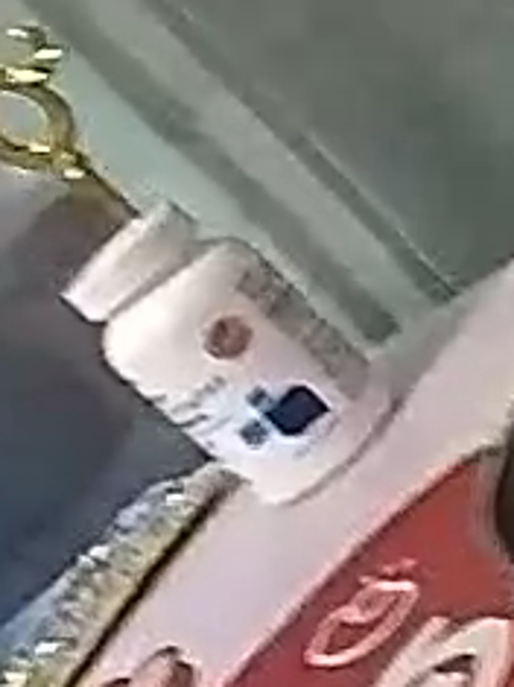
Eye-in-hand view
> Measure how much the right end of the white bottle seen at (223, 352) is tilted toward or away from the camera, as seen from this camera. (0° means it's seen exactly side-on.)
Away by 7°
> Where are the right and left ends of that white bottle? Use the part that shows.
(341, 467) and (105, 240)
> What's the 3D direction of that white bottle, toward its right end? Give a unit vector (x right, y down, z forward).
x=0.68, y=0.72, z=0.14
